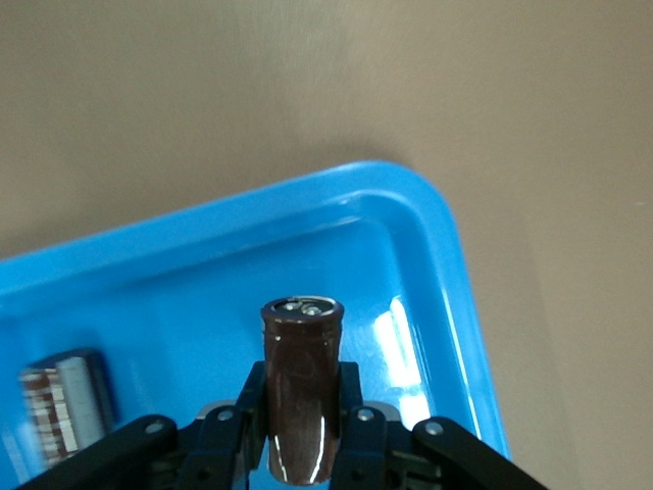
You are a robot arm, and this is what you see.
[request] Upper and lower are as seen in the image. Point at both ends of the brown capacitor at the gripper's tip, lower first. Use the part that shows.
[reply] x=302, y=485 and x=303, y=296
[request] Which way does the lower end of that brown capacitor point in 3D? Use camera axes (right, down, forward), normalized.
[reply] (-0.01, 1.00, 0.07)
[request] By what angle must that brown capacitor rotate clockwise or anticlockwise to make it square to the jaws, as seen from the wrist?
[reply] turn it 2° anticlockwise
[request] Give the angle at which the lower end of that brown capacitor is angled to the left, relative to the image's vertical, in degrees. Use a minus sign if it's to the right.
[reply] 0
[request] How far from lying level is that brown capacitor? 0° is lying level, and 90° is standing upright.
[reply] 1°
